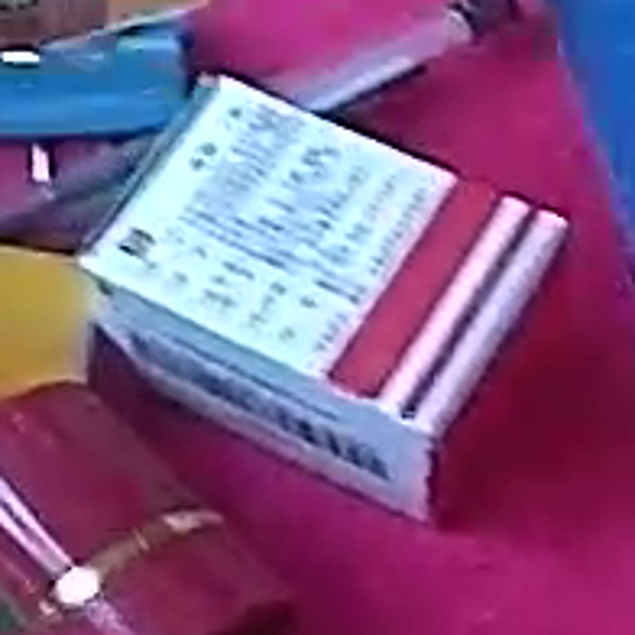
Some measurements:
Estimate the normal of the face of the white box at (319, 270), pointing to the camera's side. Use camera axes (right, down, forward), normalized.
[-0.04, -0.44, -0.90]
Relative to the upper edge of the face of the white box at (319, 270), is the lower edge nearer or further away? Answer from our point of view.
nearer
